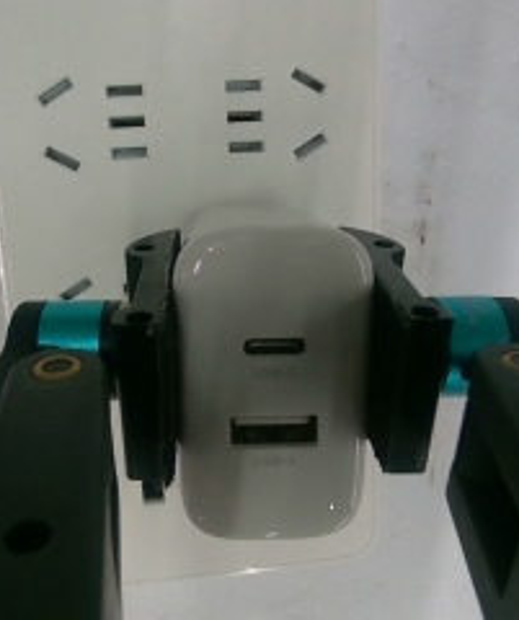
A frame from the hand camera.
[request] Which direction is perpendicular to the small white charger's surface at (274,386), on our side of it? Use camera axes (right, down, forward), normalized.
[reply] x=0.08, y=0.23, z=-0.97
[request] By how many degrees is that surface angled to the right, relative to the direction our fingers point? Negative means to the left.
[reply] 0
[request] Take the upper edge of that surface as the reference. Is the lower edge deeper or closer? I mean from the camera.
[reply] deeper
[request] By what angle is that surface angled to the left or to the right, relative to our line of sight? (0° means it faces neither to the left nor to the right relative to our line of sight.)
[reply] 6 degrees right
